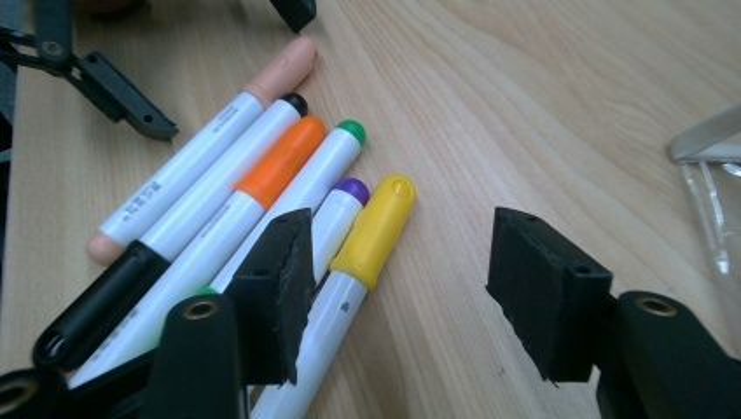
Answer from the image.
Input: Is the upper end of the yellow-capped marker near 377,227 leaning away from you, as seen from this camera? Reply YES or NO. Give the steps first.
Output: Ends: upper 404,176; lower 349,279
Axis, lower to upper (right, down, forward): [0.43, -0.78, 0.45]
Result: YES
